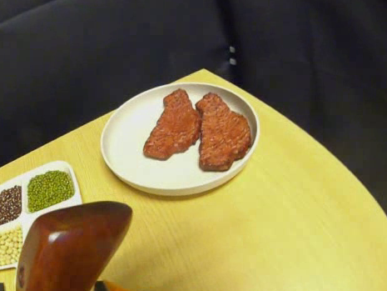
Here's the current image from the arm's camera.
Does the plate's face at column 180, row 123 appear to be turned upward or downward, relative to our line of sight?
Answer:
Up
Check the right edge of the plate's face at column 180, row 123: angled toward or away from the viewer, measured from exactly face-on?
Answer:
Toward
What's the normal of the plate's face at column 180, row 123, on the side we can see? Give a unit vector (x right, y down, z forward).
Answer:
x=-0.19, y=-0.64, z=-0.74
